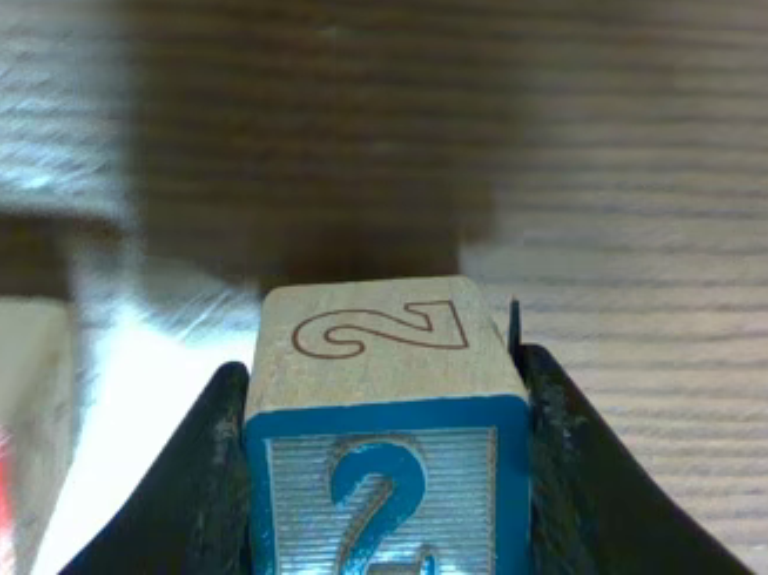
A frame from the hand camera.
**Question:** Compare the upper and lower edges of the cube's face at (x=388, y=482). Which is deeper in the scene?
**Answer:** lower

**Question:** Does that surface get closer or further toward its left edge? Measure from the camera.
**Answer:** closer

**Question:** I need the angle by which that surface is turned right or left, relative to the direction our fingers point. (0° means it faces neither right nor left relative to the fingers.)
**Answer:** right by 6 degrees

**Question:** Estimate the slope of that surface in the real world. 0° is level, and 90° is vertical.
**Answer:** 2 degrees

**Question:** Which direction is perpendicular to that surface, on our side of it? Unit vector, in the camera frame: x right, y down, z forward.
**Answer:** [0.12, 0.41, -0.90]

